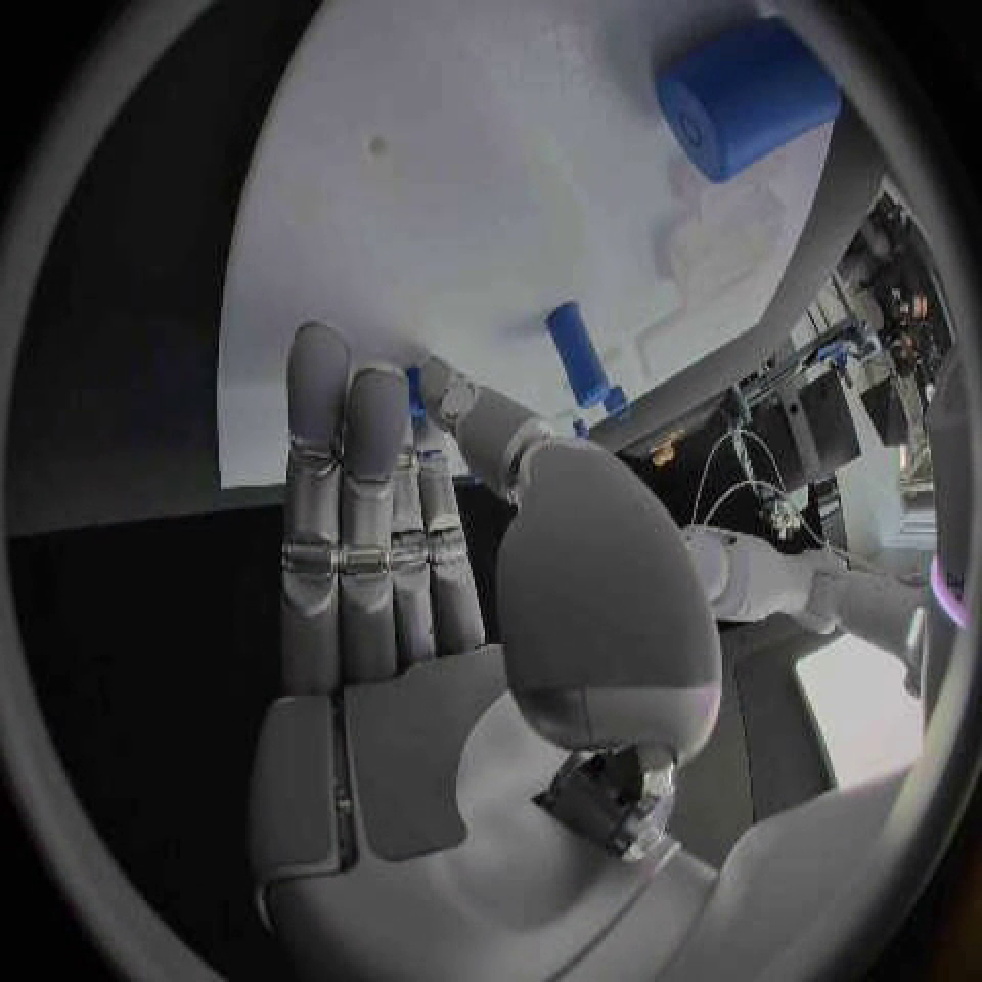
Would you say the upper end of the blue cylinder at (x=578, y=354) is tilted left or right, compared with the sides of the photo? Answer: left
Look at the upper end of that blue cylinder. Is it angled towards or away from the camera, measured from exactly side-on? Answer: away
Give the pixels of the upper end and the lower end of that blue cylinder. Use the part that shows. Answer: (x=558, y=307) and (x=597, y=403)
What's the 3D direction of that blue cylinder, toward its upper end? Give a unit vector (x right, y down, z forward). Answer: [-0.27, -0.93, 0.23]
